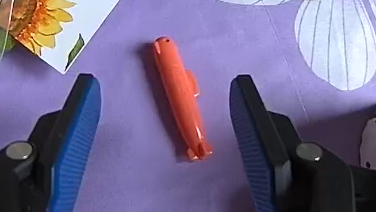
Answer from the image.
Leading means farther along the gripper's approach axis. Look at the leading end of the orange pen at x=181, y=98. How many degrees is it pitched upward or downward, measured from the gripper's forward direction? upward by 47 degrees
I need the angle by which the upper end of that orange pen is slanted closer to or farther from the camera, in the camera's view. farther from the camera by 10 degrees
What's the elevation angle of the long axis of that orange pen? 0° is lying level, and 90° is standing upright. 4 degrees
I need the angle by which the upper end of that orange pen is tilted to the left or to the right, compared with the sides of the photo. to the left by 19 degrees
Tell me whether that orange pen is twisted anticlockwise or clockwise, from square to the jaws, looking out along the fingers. anticlockwise
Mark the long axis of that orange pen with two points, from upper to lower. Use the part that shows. x=161, y=37 and x=202, y=159
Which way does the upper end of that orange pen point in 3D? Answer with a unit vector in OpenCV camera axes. (-0.32, -0.94, 0.14)
